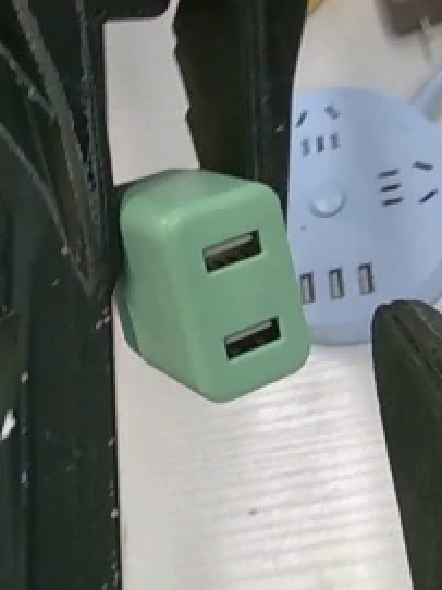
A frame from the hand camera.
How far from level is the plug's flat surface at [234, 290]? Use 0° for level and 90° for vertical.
51 deg
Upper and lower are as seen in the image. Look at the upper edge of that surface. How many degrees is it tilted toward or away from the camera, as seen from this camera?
12 deg toward the camera
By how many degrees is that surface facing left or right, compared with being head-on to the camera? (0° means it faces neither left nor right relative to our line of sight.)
23 deg right
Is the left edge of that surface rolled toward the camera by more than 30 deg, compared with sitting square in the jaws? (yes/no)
No
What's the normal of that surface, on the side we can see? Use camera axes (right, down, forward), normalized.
(0.38, 0.19, -0.91)
